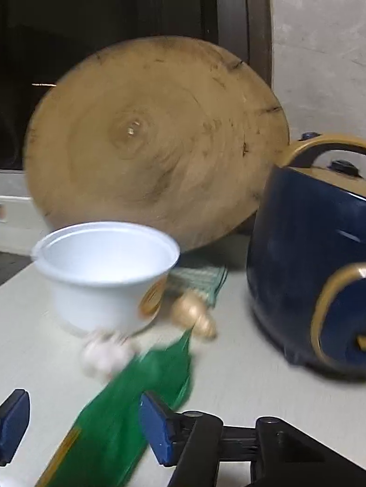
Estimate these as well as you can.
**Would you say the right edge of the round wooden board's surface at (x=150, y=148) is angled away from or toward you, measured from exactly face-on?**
toward me

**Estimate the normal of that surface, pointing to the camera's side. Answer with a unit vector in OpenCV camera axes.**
(-0.28, 0.03, -0.96)

